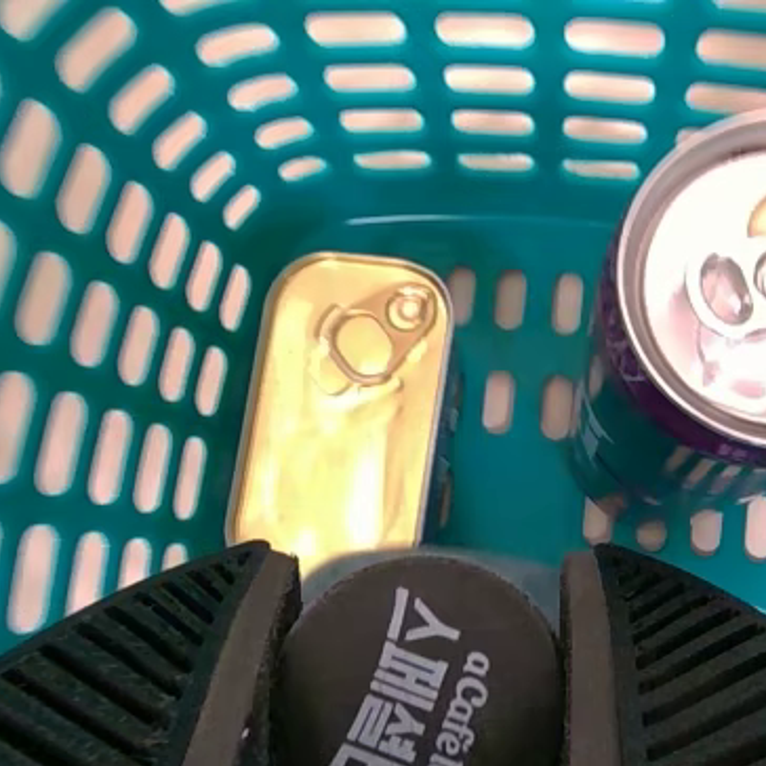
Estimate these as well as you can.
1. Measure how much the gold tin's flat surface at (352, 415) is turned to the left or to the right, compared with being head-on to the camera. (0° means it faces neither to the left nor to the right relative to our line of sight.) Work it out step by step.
Normal (right, down, forward): x=-0.16, y=-0.26, z=-0.95
Result: 12 degrees to the left
